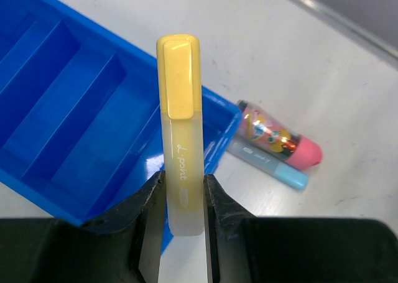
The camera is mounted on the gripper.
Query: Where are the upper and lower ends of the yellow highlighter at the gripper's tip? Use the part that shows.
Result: (179, 34) and (186, 236)
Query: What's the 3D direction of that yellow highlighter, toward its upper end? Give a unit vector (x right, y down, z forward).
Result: x=-0.02, y=-0.96, z=-0.27
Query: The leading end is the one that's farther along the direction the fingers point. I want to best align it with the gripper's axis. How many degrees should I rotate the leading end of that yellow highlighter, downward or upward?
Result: turn it down by 57°
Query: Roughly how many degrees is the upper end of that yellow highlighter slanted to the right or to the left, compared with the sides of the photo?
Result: left by 2°
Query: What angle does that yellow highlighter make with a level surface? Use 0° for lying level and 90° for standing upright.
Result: 28°
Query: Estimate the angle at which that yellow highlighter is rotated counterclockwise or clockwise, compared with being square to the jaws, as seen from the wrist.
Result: CCW by 1°
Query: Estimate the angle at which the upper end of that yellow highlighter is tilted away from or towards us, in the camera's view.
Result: towards by 17°
